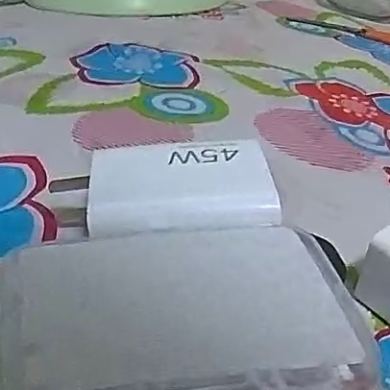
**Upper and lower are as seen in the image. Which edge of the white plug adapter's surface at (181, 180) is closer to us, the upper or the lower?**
lower

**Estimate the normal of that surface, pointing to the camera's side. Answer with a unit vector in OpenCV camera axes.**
[-0.04, -0.82, -0.56]

